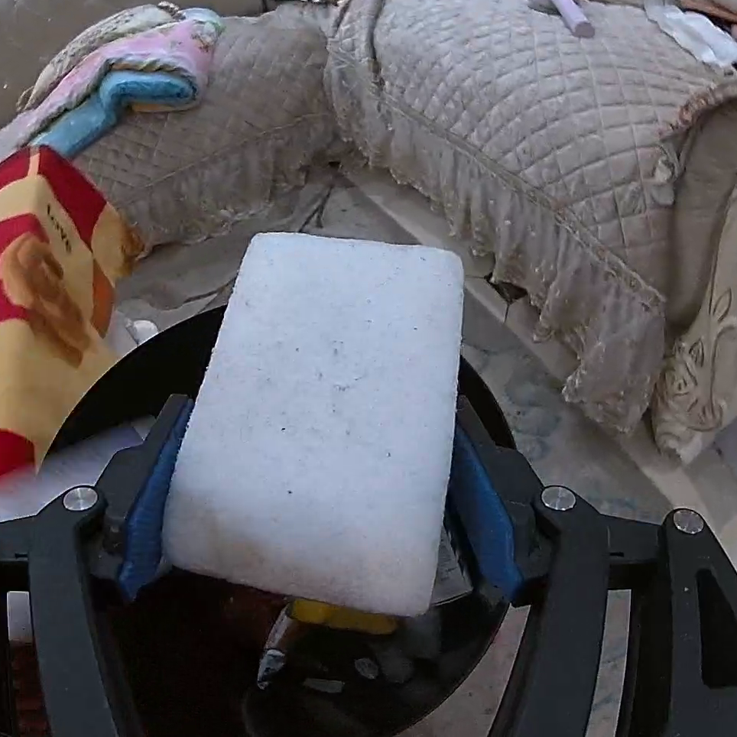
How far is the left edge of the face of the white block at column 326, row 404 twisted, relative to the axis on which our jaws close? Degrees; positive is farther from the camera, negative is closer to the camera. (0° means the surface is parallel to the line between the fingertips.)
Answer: 8
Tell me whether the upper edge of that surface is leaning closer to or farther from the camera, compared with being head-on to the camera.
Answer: farther
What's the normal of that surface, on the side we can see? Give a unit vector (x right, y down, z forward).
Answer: (-0.03, -0.44, -0.90)
